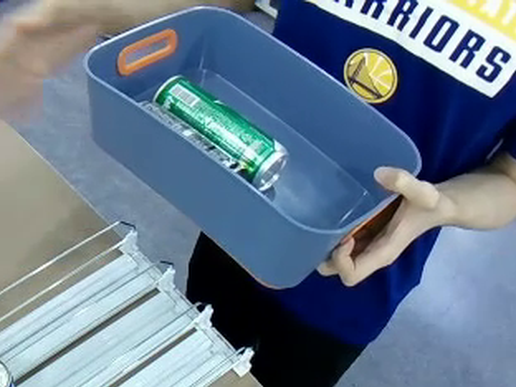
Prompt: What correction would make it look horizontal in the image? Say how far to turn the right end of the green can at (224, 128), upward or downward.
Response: turn it 38 degrees upward

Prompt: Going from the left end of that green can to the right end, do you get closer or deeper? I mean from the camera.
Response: closer

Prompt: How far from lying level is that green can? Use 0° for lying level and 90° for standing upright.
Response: 3 degrees

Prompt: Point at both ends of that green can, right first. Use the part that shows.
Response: (281, 175) and (164, 83)

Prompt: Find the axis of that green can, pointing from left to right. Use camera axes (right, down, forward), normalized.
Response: (0.73, 0.64, -0.26)

